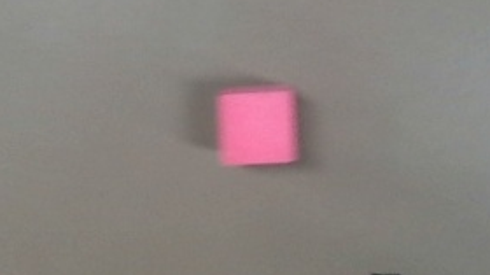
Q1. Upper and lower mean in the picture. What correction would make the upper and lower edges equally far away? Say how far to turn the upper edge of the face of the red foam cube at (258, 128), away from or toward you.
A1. Turn it 7° away from me.

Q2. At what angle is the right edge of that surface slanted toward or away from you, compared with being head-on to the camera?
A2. 2° toward.

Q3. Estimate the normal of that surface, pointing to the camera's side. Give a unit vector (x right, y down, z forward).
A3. x=-0.05, y=0.13, z=-0.99

